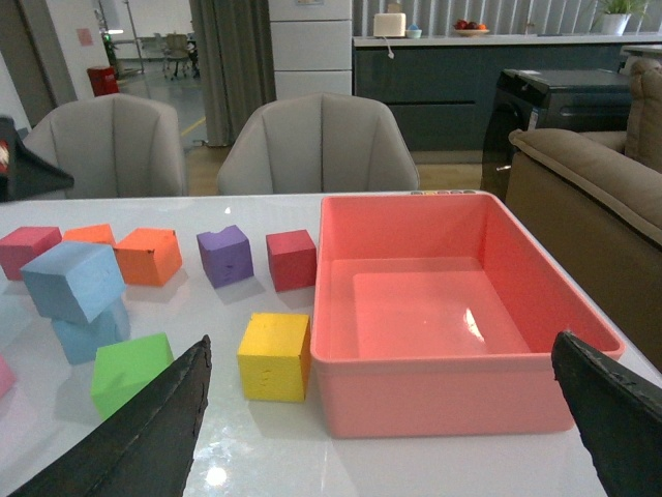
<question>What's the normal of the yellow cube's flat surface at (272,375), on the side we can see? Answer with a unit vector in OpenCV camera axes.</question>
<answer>x=-0.09, y=0.52, z=-0.85</answer>
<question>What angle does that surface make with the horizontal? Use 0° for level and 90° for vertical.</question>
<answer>89°</answer>
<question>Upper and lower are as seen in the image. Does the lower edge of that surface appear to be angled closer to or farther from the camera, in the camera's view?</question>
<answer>Farther</answer>
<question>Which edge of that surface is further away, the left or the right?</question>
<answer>Left</answer>
